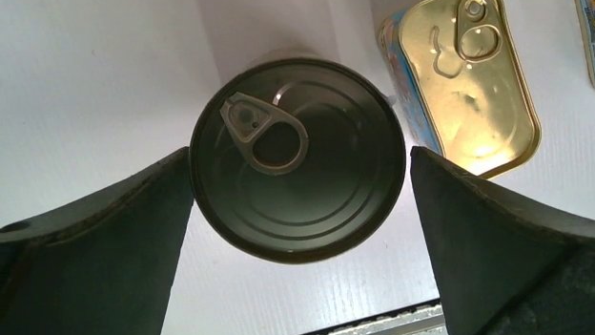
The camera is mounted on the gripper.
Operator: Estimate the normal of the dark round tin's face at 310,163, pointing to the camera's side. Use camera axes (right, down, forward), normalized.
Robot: (0.01, 0.33, -0.94)
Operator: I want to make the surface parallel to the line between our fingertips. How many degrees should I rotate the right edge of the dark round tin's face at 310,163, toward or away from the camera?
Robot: Turn it toward the camera by 2°
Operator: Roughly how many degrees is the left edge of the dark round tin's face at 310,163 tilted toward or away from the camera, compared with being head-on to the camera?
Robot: Toward by 3°
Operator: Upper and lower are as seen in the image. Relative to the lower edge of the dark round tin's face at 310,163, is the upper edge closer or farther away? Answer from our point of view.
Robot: Closer
